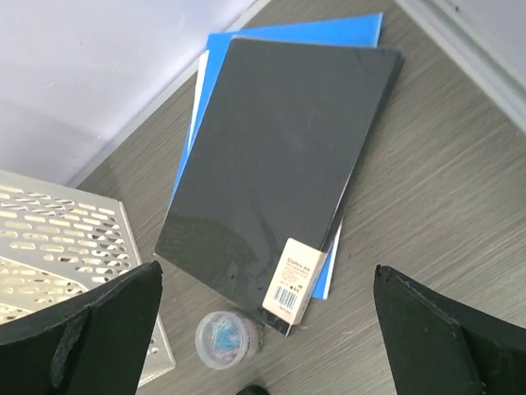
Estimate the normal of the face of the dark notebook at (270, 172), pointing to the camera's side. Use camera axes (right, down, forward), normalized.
x=-0.56, y=-0.22, z=-0.80
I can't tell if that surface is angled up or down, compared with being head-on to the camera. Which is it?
Up
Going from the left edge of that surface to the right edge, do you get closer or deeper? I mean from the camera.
Closer
